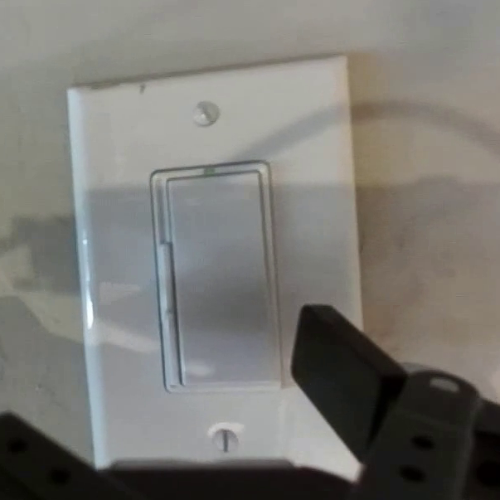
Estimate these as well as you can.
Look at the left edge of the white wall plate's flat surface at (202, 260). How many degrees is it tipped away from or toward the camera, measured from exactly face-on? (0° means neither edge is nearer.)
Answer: toward the camera by 5°
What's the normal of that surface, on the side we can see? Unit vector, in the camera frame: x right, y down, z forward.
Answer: x=0.15, y=-0.02, z=-0.99
